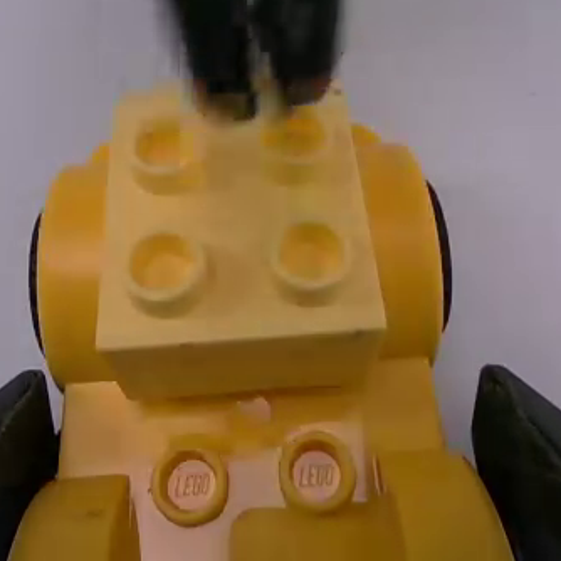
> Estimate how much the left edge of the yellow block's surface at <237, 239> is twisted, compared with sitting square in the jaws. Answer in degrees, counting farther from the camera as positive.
2
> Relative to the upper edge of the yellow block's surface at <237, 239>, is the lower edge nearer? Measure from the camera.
yes
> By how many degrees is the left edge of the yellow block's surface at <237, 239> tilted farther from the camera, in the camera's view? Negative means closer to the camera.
5
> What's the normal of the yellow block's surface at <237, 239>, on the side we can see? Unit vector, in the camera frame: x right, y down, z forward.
[-0.02, -0.31, -0.95]
